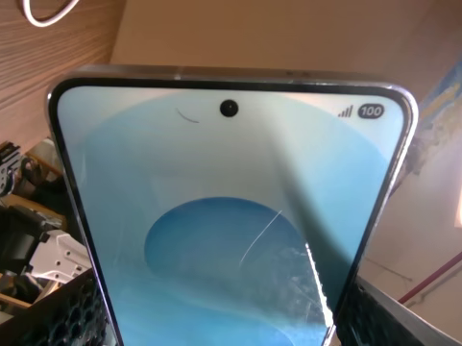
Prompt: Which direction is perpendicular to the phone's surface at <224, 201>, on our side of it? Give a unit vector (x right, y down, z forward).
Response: (0.01, 0.47, -0.88)

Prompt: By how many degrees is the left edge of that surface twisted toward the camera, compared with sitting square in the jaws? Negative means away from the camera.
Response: 0

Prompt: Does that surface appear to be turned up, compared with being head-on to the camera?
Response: nope

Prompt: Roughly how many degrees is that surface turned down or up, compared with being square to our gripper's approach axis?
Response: 2 degrees down

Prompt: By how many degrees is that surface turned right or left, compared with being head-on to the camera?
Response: 1 degree left

